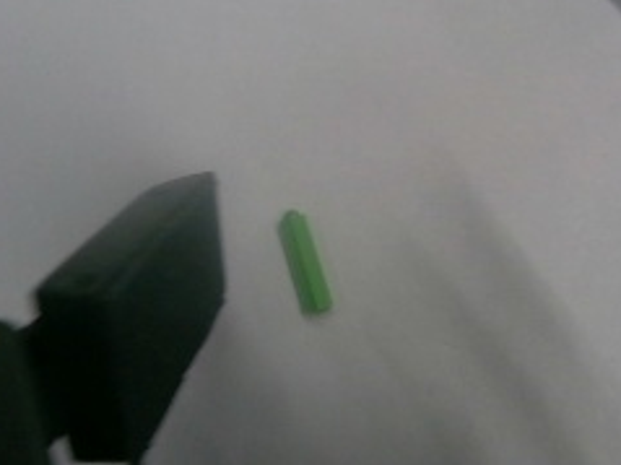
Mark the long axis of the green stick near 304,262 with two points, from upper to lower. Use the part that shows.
288,211 and 320,314
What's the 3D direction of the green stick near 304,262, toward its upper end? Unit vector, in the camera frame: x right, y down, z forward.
x=-0.30, y=-0.93, z=0.23
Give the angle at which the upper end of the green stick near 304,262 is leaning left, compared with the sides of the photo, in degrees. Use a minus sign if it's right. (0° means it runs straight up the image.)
17
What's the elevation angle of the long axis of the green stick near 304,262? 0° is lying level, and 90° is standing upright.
3 deg.
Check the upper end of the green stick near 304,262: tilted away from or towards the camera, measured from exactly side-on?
Away.
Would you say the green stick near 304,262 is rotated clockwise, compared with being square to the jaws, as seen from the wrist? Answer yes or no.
No.
